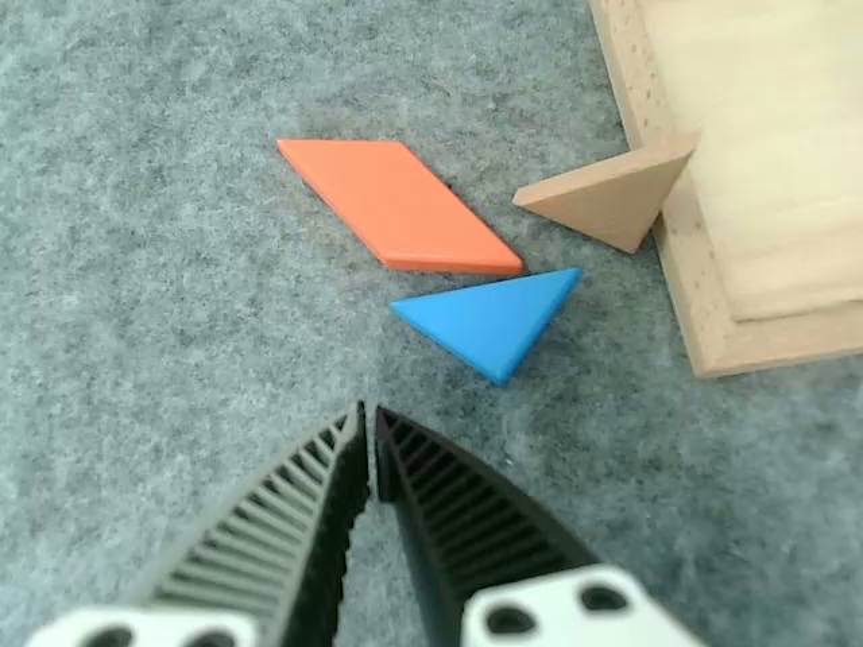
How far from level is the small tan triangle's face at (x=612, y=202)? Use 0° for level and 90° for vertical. 75°
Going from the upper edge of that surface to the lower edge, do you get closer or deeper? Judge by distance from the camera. deeper
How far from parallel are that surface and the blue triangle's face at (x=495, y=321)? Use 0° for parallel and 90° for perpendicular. 77°
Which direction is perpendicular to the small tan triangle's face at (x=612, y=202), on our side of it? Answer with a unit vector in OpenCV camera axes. (-0.18, 0.86, -0.48)
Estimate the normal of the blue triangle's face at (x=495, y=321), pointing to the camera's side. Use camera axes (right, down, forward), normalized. (-0.11, -0.30, -0.95)
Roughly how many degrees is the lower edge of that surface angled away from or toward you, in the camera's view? toward me by 17°
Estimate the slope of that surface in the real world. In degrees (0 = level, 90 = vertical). 3°
